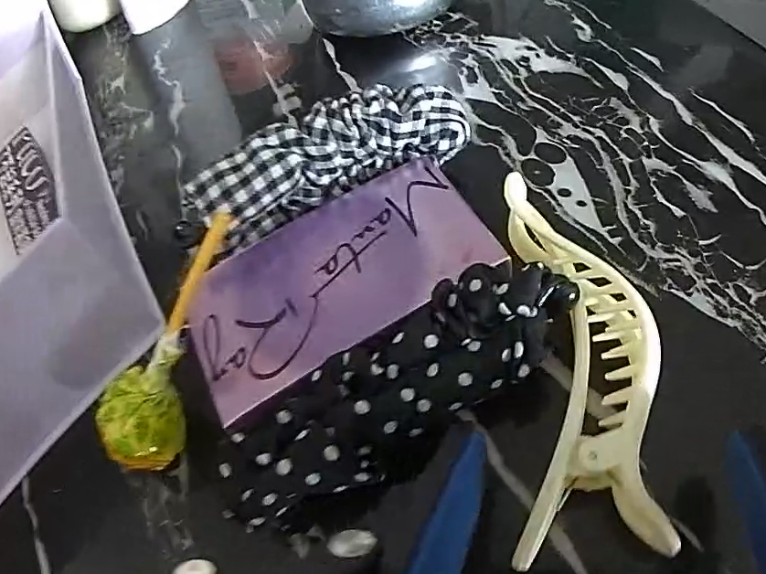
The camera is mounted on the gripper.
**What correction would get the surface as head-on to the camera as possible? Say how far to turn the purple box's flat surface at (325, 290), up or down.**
Turn it down by 33°

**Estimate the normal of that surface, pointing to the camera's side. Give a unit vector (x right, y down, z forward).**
x=-0.21, y=-0.53, z=-0.82

